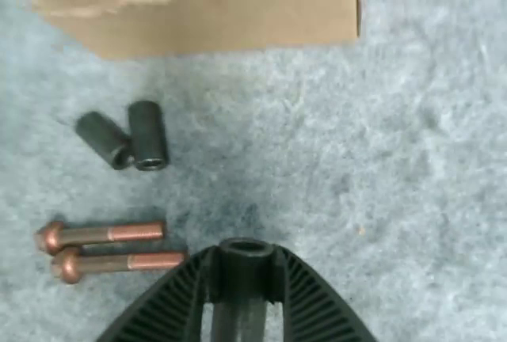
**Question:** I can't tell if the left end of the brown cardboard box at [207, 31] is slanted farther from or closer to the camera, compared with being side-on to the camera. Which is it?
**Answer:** farther

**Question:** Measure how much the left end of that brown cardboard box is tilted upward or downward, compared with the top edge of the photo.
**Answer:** 1 degree down

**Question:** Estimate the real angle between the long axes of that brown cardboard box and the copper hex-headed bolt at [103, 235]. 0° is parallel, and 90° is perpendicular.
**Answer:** 9 degrees

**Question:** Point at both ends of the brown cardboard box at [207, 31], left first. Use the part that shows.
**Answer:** [40, 33] and [358, 29]

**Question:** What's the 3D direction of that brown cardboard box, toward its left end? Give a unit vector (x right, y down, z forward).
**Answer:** x=-0.98, y=-0.05, z=0.18

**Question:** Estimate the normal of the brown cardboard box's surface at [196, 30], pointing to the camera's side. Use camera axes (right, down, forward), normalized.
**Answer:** x=-0.07, y=0.99, z=-0.14

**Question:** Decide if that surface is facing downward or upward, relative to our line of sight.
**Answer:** down

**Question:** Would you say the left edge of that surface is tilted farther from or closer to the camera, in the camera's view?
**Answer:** farther

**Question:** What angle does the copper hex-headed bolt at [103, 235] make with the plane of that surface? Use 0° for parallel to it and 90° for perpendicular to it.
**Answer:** 8 degrees

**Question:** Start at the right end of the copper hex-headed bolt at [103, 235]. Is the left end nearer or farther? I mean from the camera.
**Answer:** farther

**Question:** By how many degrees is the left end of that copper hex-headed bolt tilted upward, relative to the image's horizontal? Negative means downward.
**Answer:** -4

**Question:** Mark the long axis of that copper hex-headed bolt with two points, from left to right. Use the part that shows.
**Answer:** [35, 240] and [163, 230]

